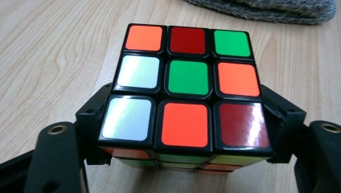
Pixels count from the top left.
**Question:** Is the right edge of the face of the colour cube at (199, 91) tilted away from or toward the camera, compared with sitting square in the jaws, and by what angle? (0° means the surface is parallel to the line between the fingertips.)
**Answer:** toward the camera by 1 degree

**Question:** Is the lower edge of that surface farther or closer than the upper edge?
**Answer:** closer

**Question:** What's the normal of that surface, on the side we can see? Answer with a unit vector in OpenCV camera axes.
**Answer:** [-0.01, -0.47, -0.88]

